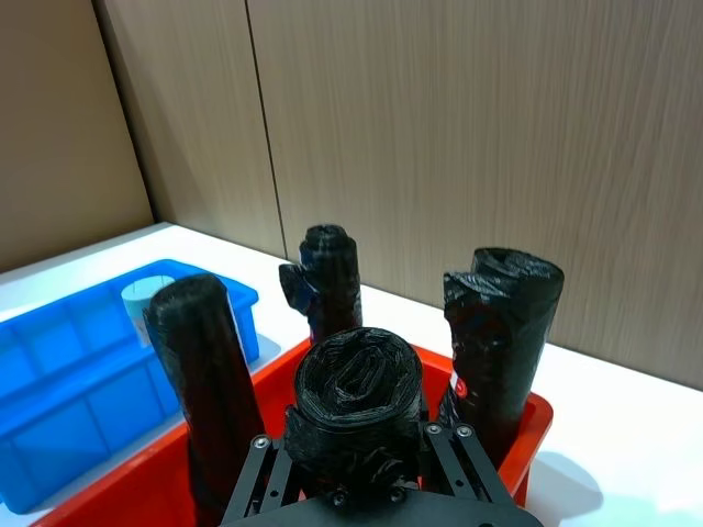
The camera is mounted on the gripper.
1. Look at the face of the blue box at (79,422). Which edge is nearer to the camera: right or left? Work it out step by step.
Normal (right, down, forward): [0.79, 0.26, -0.56]
Result: left
